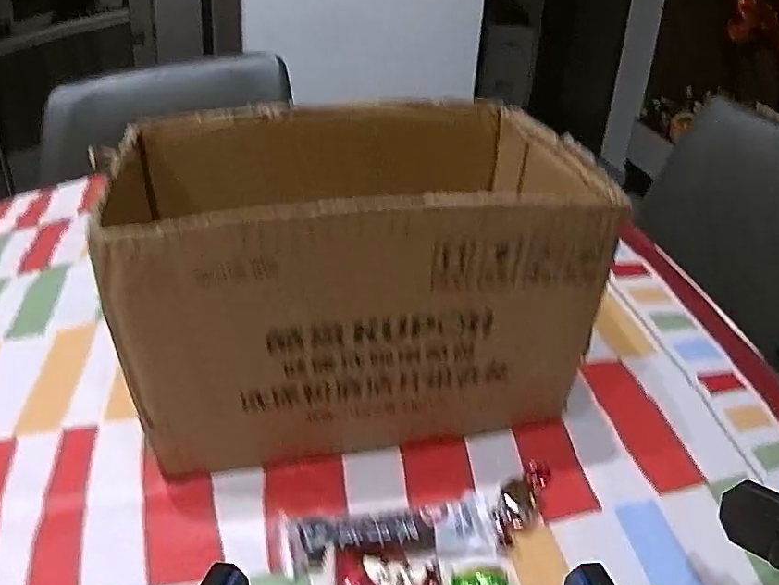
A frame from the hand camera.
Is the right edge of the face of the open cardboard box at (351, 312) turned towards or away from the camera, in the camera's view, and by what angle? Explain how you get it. Normal (right, down, forward): (0.21, 0.58, -0.79)
Result: 12° away from the camera.
